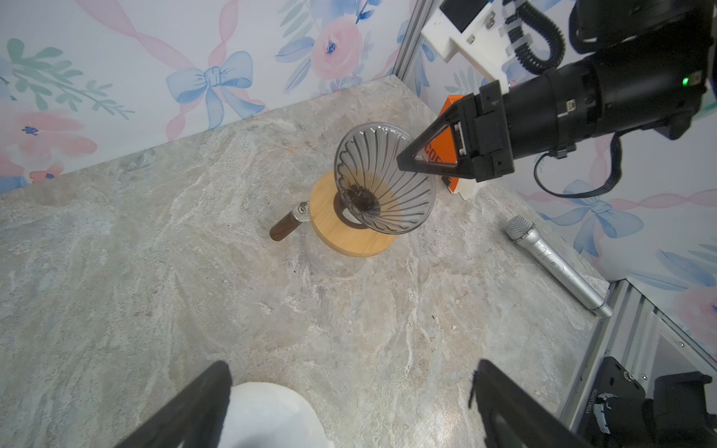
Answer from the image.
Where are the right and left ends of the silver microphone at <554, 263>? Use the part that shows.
<609, 316> and <510, 219>
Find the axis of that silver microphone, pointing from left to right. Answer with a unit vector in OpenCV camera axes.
(0.70, 0.71, -0.12)
